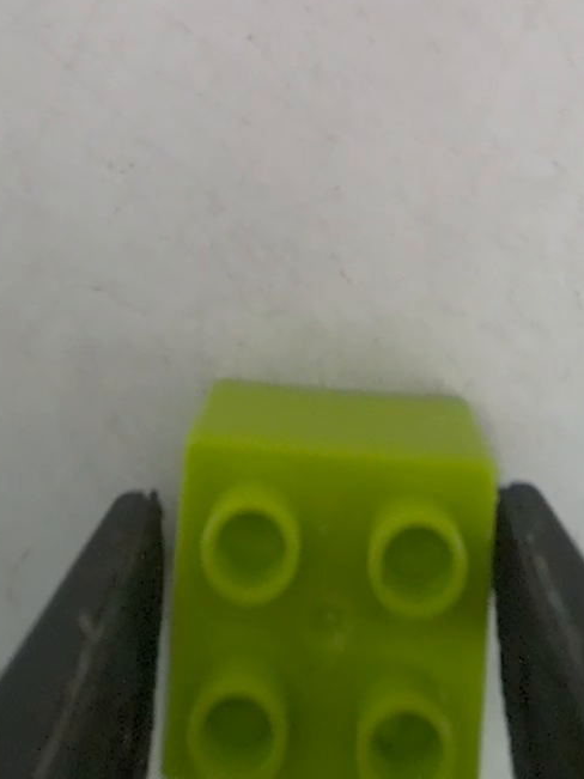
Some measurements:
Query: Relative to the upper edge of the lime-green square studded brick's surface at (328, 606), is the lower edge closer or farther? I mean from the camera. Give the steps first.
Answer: Normal (right, down, forward): [-0.03, 0.26, -0.96]
Result: Farther.
